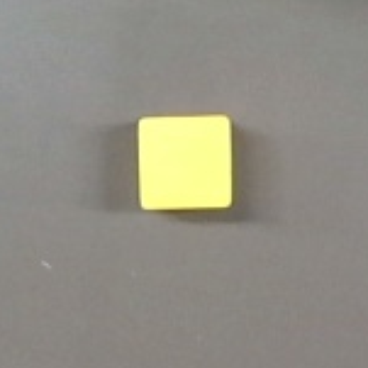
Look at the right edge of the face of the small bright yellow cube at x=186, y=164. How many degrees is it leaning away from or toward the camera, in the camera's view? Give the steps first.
Normal (right, down, forward): (0.01, 0.02, -1.00)
Result: 1° away

